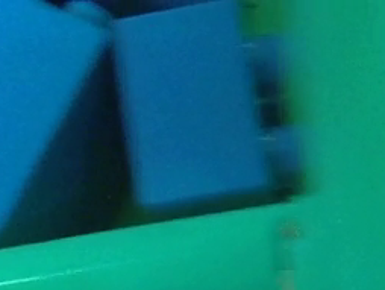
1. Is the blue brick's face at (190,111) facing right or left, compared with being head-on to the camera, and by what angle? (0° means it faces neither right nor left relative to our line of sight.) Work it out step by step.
Normal (right, down, forward): x=-0.20, y=-0.41, z=-0.89
Result: Left by 13°
